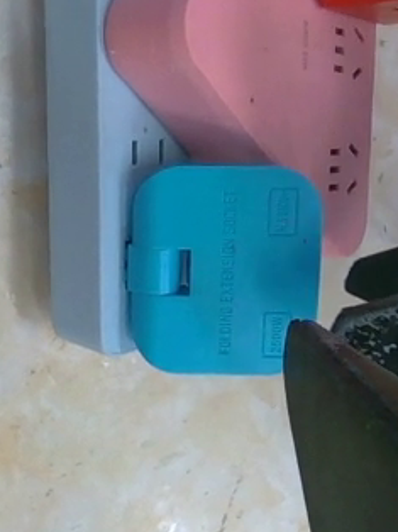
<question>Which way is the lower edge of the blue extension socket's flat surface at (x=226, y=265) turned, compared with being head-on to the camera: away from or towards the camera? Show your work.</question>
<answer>Normal (right, down, forward): [0.09, 0.19, -0.98]
Result: away</answer>
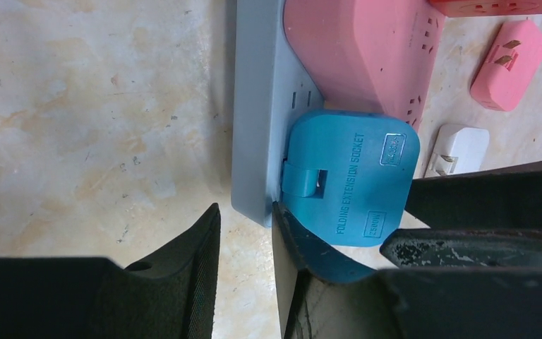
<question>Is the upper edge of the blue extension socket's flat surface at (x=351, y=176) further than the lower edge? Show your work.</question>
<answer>Normal (right, down, forward): [0.07, 0.33, -0.94]
Result: nope</answer>
